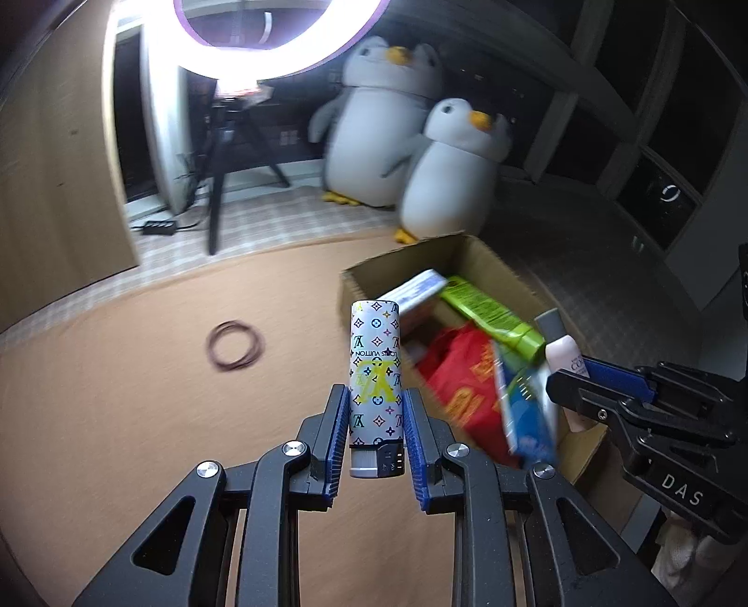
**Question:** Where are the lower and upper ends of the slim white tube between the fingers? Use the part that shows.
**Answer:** (376, 477) and (374, 300)

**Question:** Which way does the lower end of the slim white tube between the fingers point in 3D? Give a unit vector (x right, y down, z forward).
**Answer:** [0.01, 0.88, -0.48]

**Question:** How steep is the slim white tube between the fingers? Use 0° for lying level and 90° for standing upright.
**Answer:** 11°

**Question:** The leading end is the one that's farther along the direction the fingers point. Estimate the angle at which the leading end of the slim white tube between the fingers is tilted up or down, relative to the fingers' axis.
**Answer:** 49° up

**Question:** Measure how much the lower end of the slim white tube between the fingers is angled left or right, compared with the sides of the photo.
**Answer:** 1° right

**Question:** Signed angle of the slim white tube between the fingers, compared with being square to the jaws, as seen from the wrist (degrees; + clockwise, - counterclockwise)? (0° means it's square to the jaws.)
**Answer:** -1

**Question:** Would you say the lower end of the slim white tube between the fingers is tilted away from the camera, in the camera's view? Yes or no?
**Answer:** no

